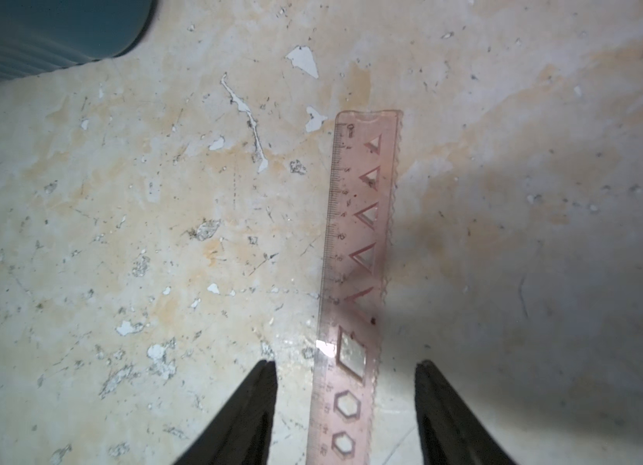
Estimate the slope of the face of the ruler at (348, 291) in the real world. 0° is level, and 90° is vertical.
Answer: 0 degrees.
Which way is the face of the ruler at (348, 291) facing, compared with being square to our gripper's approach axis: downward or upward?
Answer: Up.
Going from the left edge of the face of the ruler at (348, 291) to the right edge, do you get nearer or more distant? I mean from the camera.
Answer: Nearer.
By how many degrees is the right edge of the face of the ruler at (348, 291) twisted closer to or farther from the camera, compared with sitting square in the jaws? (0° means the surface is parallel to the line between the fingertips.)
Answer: 16 degrees closer.
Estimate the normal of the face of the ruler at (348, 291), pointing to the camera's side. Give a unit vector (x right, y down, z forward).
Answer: [-0.34, 0.05, -0.94]
